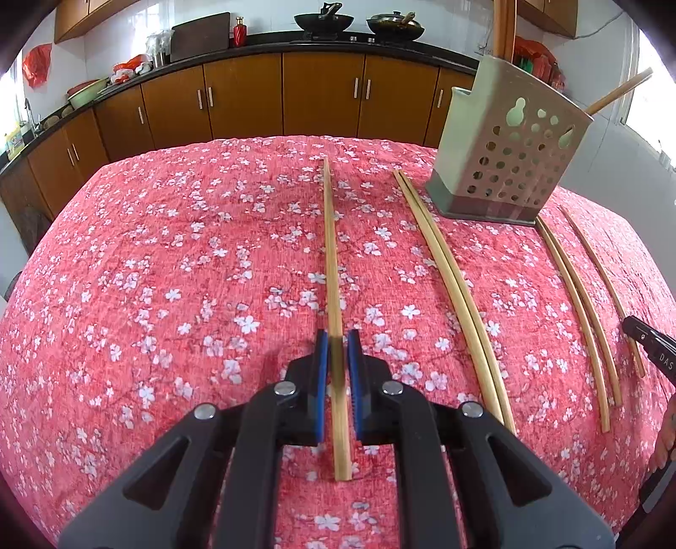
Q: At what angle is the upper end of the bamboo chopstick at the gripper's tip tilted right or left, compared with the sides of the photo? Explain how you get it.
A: Ends: upper (326,157); lower (343,480)
Result: 3° left
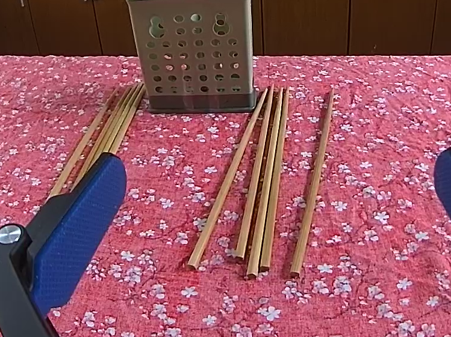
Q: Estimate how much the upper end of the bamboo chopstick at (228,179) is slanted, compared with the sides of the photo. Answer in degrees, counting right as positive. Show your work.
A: Ends: upper (265,89); lower (192,268)
Result: 22
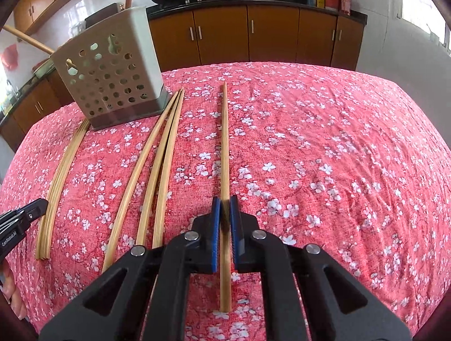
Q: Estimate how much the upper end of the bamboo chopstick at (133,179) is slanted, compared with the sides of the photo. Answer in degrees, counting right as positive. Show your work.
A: Ends: upper (178,90); lower (106,273)
Result: 21
